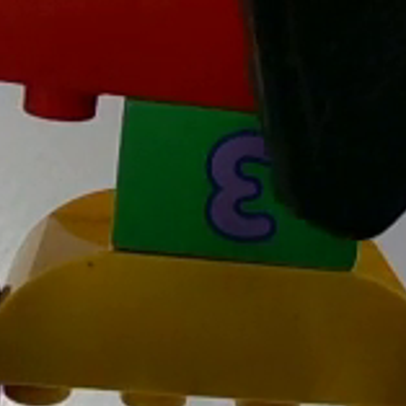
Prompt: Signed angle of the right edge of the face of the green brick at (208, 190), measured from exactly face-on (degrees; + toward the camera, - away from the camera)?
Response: -2

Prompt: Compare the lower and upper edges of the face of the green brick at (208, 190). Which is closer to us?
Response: upper

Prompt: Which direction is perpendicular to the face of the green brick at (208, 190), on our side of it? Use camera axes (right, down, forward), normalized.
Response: (0.03, 0.25, -0.97)

